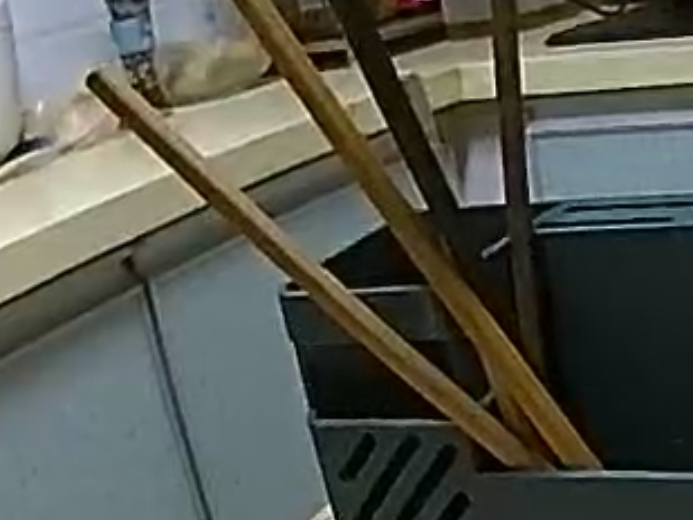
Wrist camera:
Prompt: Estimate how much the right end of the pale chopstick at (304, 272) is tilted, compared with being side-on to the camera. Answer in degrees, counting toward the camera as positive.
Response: -4

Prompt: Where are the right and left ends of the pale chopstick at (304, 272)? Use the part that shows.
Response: (527, 468) and (89, 71)

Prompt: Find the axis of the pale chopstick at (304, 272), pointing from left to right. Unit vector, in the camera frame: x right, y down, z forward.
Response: (0.74, 0.66, 0.09)

